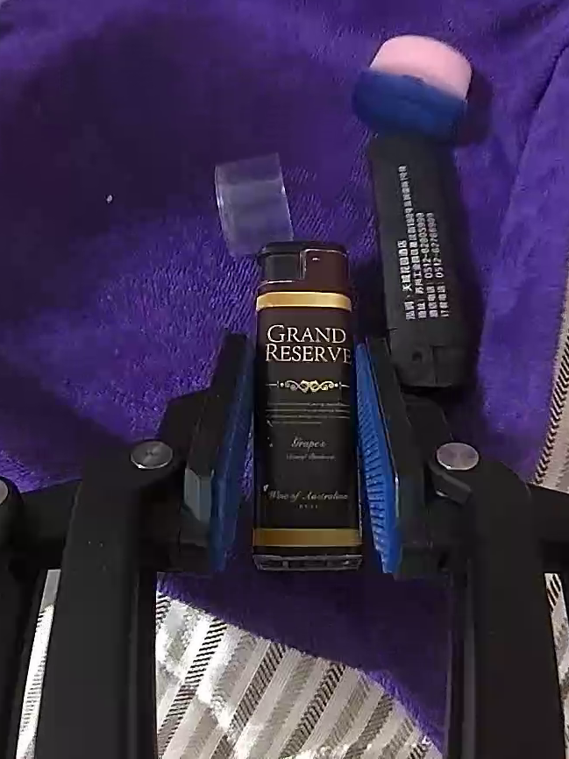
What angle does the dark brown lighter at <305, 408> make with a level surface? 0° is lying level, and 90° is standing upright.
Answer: 1°
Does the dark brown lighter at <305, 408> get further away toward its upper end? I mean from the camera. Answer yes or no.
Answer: yes
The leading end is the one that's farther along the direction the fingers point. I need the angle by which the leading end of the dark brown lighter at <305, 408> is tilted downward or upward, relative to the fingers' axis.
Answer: upward by 44°
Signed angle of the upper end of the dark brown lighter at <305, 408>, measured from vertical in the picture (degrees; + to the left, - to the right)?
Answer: 1
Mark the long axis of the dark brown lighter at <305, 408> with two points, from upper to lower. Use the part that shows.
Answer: <302, 241> and <308, 573>
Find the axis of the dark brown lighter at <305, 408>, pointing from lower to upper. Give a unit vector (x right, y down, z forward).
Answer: (0.00, -0.97, 0.23)
